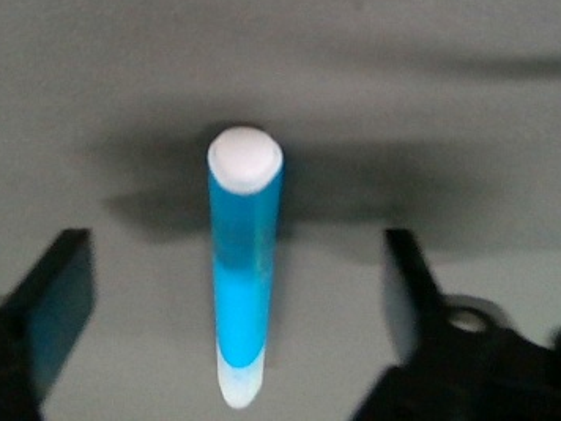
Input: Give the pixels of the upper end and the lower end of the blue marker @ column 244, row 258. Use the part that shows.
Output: column 247, row 128 and column 241, row 407
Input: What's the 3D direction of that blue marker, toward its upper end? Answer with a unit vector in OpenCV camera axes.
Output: [0.05, -0.56, -0.83]
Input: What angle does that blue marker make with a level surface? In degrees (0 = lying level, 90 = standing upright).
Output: 1°
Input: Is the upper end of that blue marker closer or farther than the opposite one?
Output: closer
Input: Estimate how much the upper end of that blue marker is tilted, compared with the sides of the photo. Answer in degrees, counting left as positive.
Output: -1
